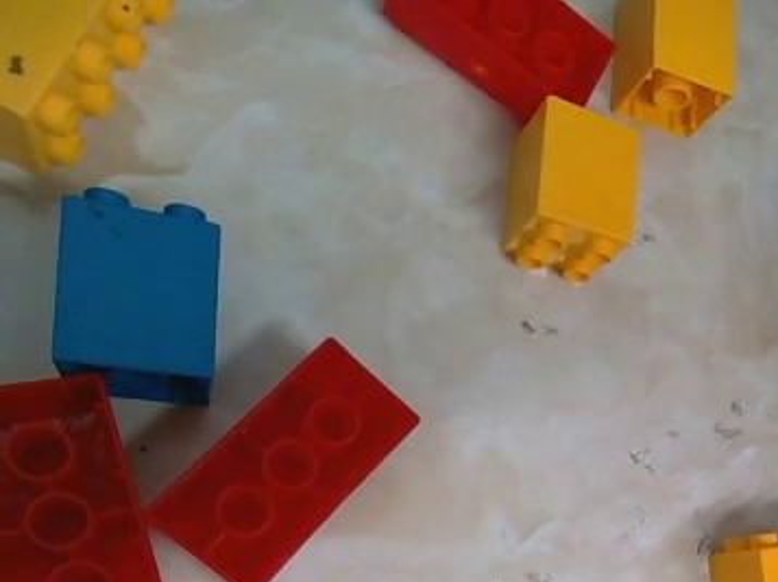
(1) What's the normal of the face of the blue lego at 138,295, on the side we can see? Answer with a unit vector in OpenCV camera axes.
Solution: [0.22, -0.33, -0.92]
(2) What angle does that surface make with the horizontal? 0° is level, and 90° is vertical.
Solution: 0°
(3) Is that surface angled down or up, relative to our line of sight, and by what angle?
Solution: 18° up
